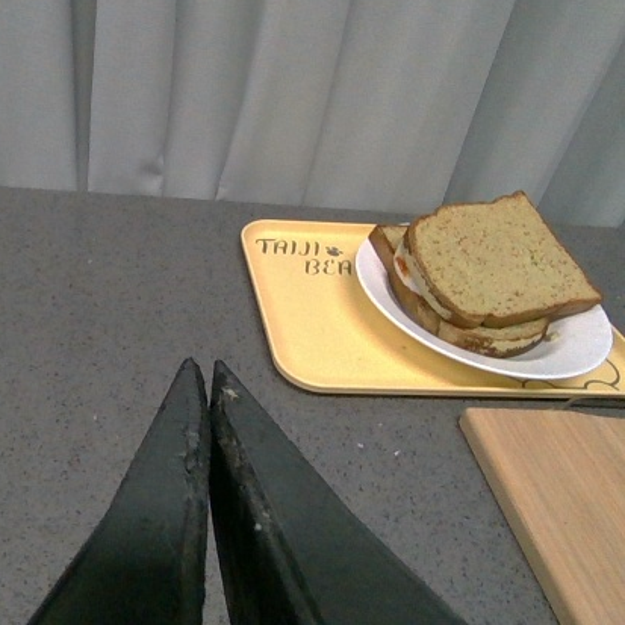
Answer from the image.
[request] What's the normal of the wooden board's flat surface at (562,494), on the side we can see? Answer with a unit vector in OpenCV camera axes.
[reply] [0.25, -0.76, -0.60]
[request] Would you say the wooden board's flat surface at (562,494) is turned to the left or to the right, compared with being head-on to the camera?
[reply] To the right.
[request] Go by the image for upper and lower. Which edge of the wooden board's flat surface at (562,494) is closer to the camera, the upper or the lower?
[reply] The lower edge.
